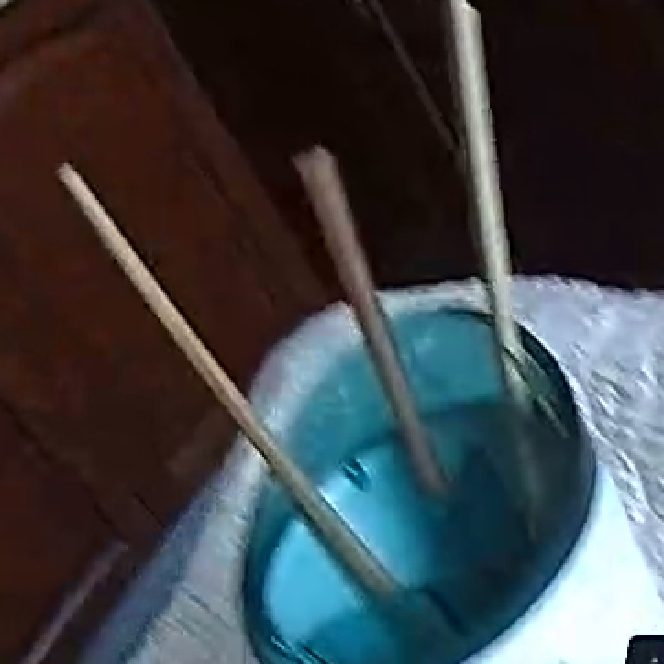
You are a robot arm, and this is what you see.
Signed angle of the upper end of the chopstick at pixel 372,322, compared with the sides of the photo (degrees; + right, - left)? -20
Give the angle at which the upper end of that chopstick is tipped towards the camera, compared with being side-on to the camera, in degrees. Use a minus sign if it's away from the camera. 8
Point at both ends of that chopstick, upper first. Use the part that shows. 311,148 and 437,496
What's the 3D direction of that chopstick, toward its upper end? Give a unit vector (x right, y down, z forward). x=-0.35, y=-0.93, z=-0.12
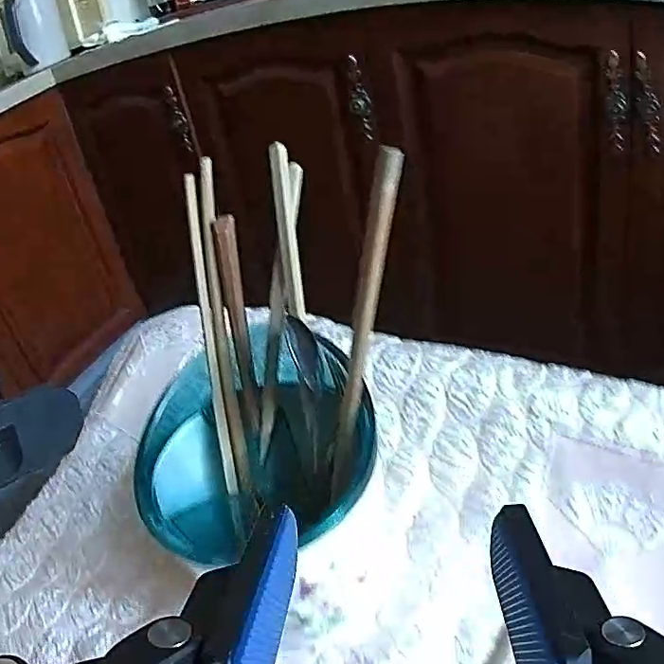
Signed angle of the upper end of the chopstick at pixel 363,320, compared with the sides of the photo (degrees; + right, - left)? 9
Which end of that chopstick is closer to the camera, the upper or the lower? upper
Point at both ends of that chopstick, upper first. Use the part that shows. 392,147 and 336,495
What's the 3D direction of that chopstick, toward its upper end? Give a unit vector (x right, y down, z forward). x=0.12, y=-0.91, z=-0.40
